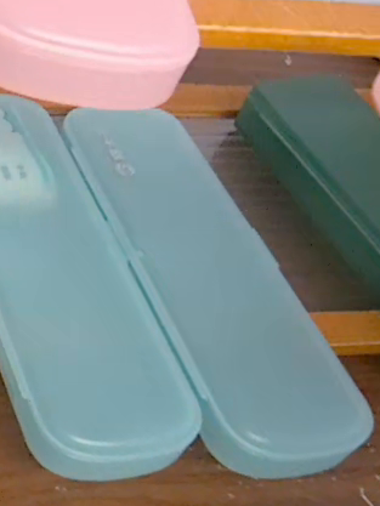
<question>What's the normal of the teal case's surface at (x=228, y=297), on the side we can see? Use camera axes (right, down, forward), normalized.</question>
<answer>x=0.42, y=-0.65, z=-0.63</answer>
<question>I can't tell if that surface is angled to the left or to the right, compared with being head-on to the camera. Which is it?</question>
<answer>Right</answer>
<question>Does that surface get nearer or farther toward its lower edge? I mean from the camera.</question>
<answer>Nearer</answer>
